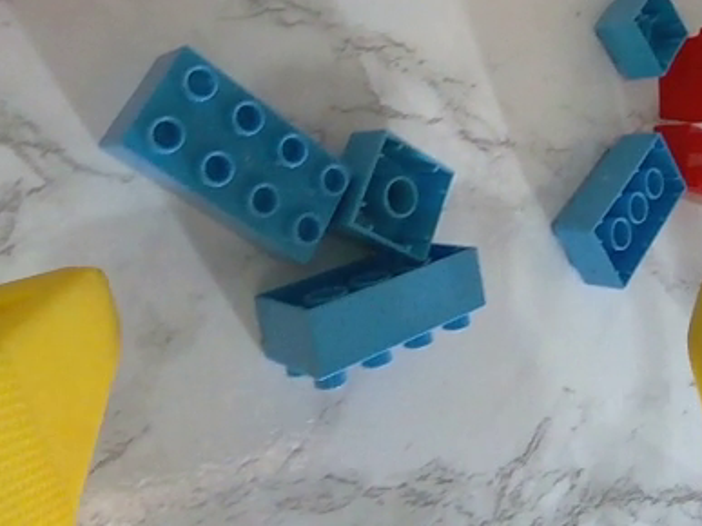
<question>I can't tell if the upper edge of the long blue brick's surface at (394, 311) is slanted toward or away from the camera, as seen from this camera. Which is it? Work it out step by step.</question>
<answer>Normal (right, down, forward): [0.54, 0.07, -0.84]
Result: Toward</answer>
